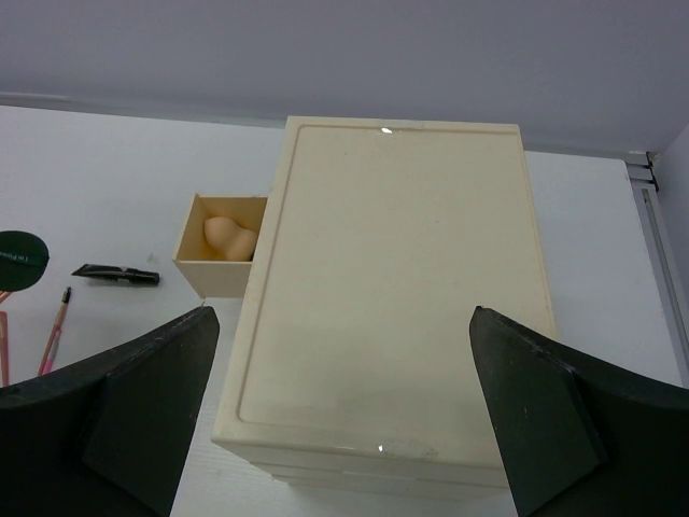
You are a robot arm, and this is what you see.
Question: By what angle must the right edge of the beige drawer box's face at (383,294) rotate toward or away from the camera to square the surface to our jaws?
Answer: Turn it 1° away from the camera.

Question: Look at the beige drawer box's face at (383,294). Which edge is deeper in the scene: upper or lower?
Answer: Upper.

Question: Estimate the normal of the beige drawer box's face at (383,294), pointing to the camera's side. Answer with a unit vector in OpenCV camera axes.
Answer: x=-0.03, y=-0.52, z=-0.85

